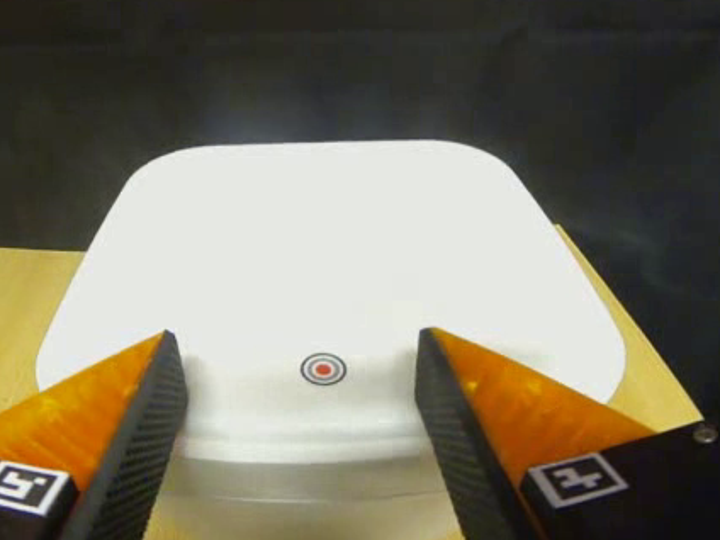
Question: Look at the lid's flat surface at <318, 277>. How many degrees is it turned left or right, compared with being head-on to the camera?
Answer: 1 deg right.

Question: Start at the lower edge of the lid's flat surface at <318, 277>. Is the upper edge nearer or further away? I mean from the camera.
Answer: Further away.

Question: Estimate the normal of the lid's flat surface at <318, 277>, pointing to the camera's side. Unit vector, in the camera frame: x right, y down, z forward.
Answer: x=0.05, y=-0.74, z=-0.67

